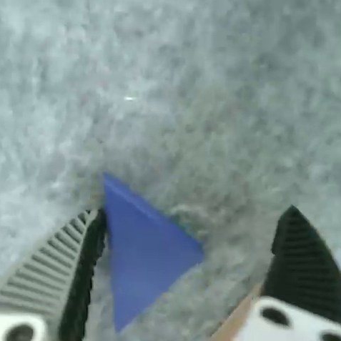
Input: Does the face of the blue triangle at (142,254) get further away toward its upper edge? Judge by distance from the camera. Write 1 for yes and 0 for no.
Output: 0
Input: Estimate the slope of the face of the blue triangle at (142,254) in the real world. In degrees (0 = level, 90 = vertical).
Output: 3 degrees
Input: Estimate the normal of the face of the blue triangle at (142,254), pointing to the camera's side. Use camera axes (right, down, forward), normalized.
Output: (0.15, 0.37, -0.92)
